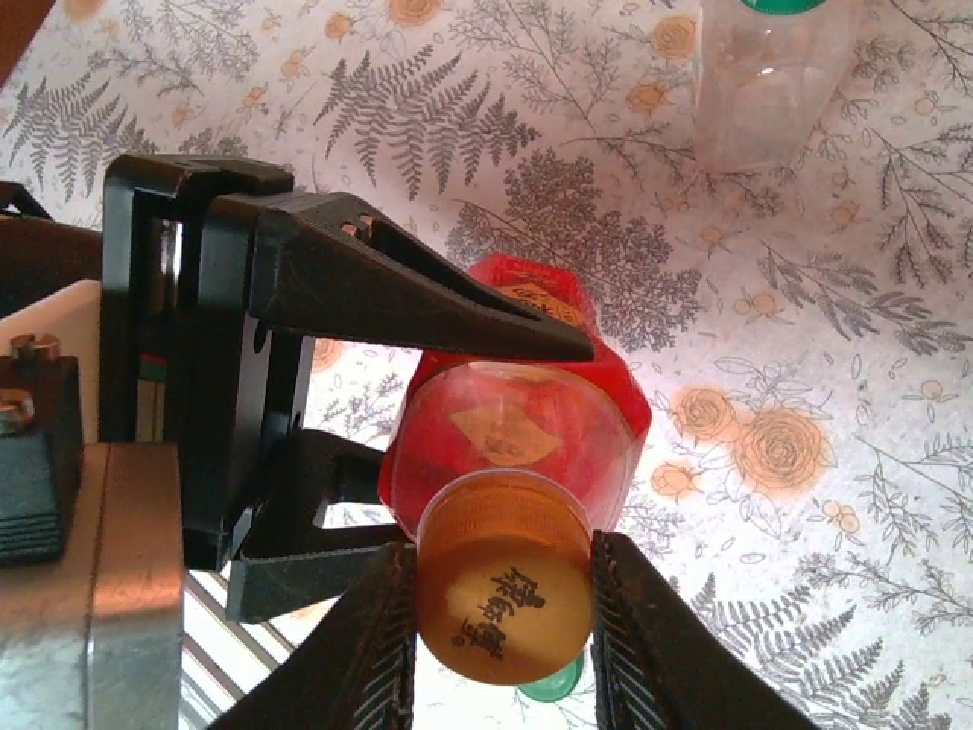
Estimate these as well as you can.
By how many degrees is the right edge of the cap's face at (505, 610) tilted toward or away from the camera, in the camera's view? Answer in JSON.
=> {"direction": "away", "degrees": 2}
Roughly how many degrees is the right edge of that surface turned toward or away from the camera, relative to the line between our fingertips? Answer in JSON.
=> {"direction": "away", "degrees": 1}
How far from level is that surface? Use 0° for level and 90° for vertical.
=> 24°.
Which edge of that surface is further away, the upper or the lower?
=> The lower edge.
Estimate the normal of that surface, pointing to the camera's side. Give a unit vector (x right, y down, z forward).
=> [0.00, 0.20, -0.98]
